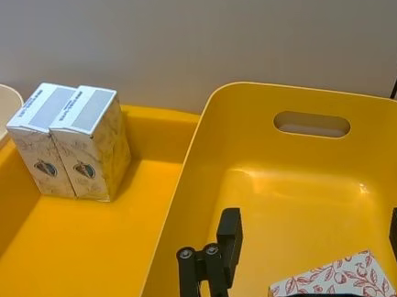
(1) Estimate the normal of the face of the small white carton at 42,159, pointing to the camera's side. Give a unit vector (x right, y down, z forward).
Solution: x=-0.22, y=0.72, z=-0.66
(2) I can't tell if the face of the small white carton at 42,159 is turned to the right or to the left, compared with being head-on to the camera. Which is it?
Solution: left
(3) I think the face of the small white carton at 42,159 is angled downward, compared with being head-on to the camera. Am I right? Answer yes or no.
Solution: yes
